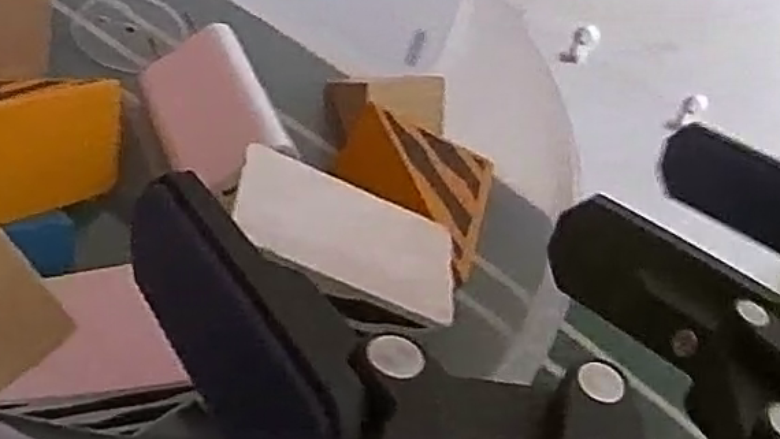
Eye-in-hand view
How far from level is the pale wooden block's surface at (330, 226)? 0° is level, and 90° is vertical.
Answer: 10 degrees
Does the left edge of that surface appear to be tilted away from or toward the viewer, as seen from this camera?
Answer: toward the viewer
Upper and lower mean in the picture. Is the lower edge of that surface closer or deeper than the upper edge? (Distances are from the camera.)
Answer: closer
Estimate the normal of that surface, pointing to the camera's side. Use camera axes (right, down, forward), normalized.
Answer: [0.54, -0.51, -0.66]
